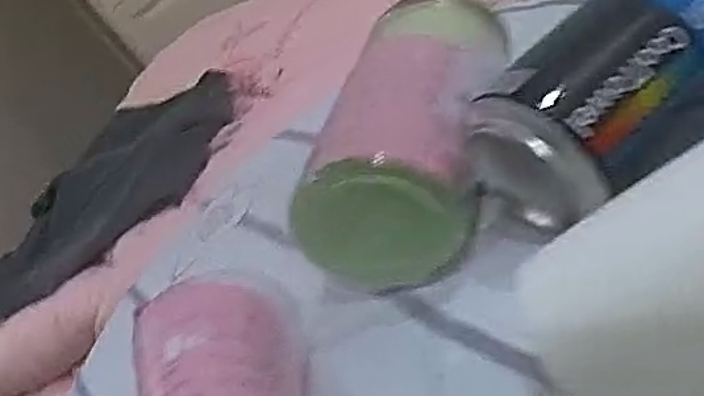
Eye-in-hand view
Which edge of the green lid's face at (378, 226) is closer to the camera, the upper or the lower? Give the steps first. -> Normal (right, down, forward): (-0.24, 0.61, -0.76)
Result: the upper edge
